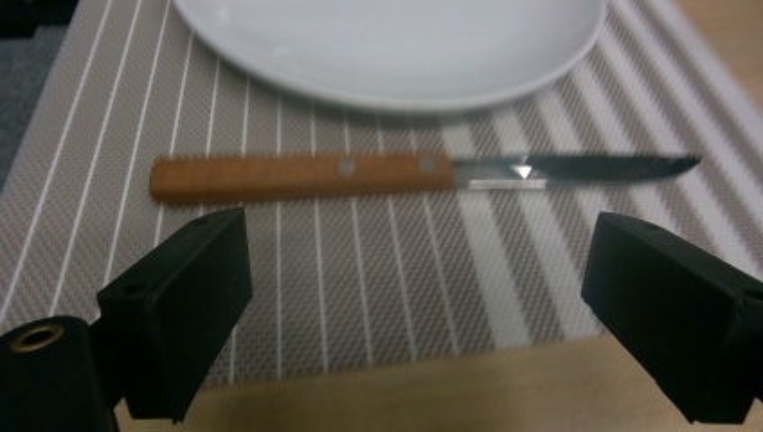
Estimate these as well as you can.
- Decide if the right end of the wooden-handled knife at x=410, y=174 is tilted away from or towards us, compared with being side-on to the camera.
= away
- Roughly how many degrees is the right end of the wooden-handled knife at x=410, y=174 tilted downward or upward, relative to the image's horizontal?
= up by 2°
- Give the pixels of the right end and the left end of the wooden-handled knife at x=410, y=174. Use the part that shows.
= x=700, y=167 and x=149, y=182
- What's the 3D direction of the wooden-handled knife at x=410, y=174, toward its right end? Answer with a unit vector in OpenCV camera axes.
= x=0.98, y=-0.05, z=0.19
